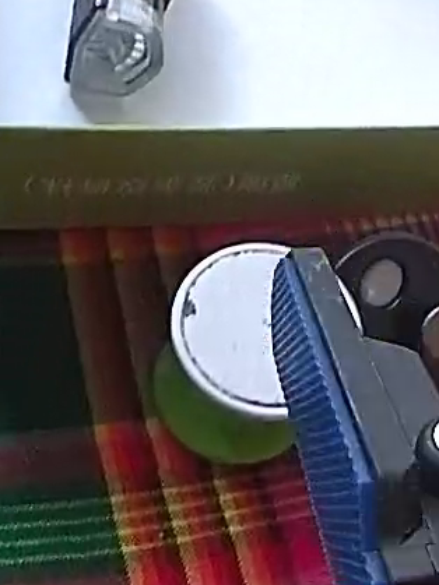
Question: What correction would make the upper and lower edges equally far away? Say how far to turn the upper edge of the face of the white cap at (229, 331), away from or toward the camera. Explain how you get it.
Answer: Normal (right, down, forward): x=0.21, y=-0.48, z=-0.85
Result: turn it 27 degrees toward the camera

